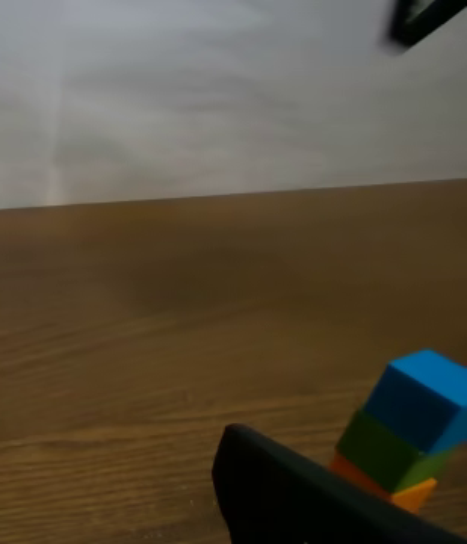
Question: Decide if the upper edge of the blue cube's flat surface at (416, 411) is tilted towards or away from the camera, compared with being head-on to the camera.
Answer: Towards

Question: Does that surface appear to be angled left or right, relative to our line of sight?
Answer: Left

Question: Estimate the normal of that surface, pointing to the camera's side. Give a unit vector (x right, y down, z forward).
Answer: (-0.57, 0.09, -0.82)

